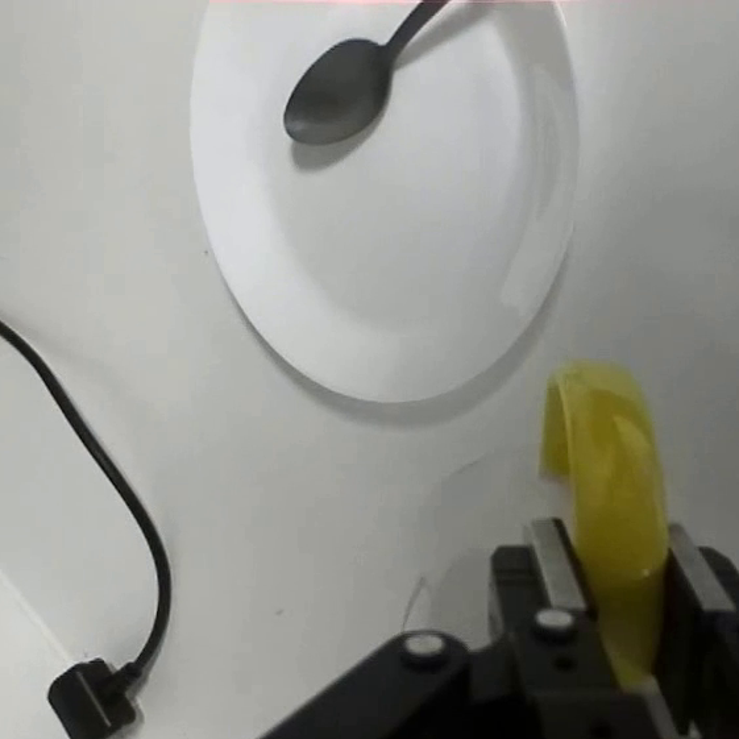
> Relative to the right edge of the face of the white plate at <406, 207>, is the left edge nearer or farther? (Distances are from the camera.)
farther
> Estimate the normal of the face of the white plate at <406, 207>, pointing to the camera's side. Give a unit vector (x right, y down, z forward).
(-0.63, 0.20, -0.75)
